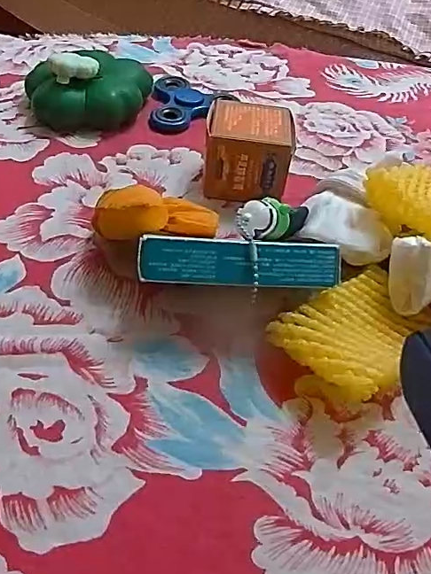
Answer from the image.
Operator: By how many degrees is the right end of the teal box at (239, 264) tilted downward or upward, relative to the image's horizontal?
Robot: 2° down
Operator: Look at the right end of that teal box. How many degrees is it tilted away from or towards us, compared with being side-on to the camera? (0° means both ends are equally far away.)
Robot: 7° away
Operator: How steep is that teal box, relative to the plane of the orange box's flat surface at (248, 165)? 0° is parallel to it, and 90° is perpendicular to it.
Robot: 7°
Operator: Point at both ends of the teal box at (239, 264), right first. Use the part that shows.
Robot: (340, 266) and (138, 259)
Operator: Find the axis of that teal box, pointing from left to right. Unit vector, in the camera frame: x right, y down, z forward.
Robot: (1.00, 0.04, 0.08)
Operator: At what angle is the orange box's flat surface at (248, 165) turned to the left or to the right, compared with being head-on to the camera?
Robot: 2° left
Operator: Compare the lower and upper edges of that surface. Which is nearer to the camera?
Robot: upper
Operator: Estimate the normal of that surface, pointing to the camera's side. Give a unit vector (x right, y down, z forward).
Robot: (-0.09, 0.71, -0.70)
